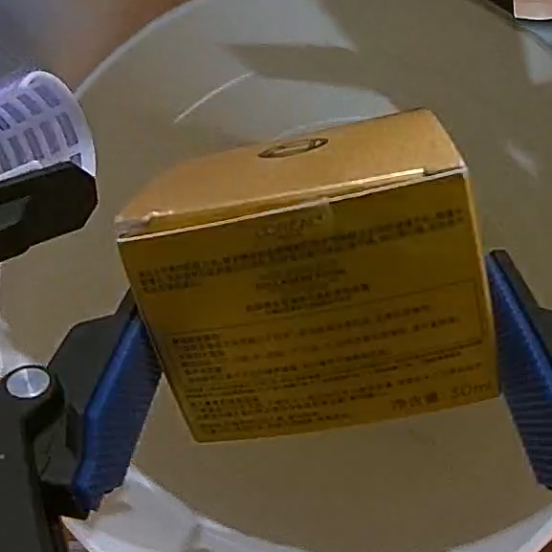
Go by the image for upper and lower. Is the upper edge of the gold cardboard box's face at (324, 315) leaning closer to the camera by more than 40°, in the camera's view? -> Nope.
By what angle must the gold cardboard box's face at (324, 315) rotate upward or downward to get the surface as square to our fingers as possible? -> Turn it down by 2°.
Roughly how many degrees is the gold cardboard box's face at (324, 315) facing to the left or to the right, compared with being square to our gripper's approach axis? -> Left by 1°.
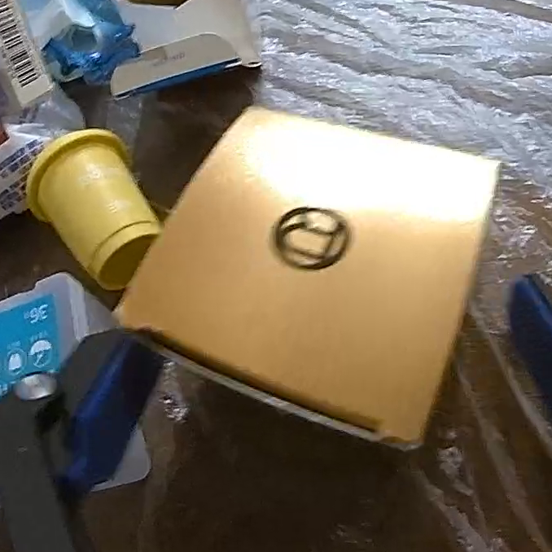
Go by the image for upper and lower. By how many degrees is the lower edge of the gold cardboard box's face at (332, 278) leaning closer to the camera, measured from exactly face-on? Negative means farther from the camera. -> 26
